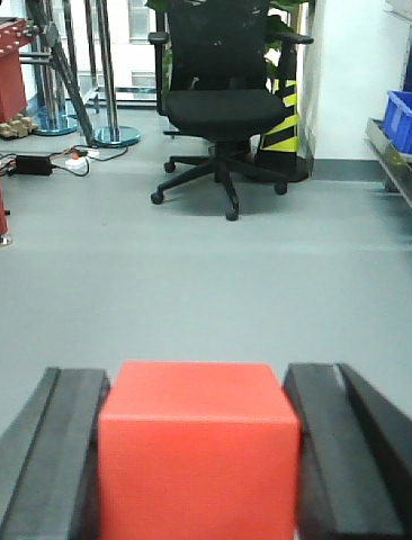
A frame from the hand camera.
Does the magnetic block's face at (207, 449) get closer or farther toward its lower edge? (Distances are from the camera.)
farther
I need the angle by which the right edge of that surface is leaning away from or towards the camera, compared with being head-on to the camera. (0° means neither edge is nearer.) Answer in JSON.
{"direction": "away", "degrees": 4}
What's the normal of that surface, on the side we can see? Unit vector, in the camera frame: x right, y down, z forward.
[0.05, 0.21, -0.98]
